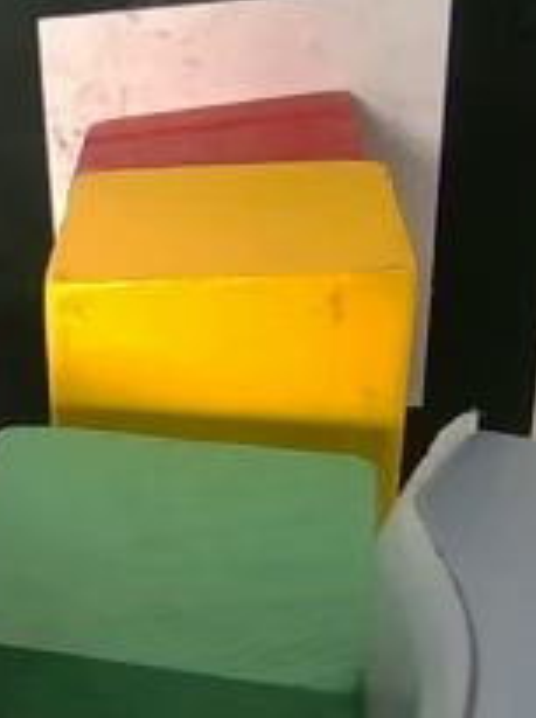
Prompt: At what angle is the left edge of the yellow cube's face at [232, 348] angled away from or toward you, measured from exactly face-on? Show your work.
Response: Normal (right, down, forward): [0.00, 0.34, -0.94]
Result: Away by 1 deg.

